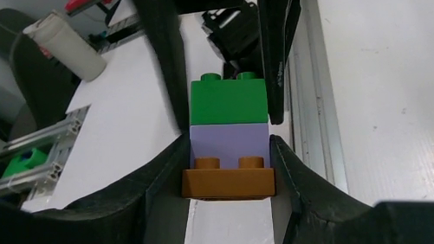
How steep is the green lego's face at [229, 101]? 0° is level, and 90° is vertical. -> 33 degrees
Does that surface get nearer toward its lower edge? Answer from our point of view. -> Yep
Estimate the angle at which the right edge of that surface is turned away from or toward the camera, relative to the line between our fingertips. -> 1 degree toward
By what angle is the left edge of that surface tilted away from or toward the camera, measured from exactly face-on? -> 4 degrees away
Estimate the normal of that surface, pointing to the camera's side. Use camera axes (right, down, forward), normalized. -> x=-0.10, y=-0.30, z=-0.95
